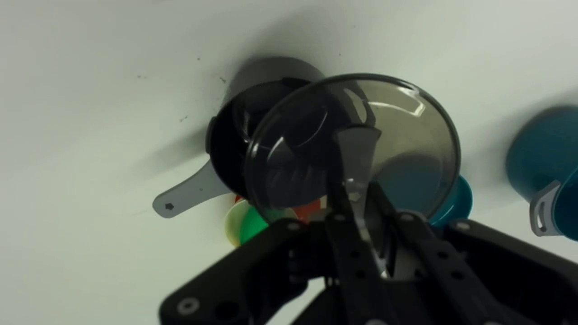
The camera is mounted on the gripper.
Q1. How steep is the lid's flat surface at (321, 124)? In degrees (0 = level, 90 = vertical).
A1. 10°

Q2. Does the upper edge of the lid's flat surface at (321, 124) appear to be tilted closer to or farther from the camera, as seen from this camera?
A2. Closer to the camera

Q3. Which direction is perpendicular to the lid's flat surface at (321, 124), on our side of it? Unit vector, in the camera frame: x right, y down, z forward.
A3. (-0.03, 0.33, -0.94)

